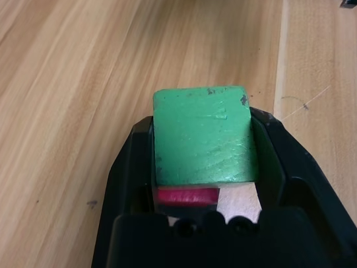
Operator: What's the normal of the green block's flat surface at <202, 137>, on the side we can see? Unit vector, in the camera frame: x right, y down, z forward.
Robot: [-0.01, -0.25, -0.97]
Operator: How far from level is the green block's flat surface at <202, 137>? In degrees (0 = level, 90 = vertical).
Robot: 6 degrees.
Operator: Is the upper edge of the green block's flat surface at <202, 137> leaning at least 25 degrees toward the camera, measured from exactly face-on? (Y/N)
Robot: N
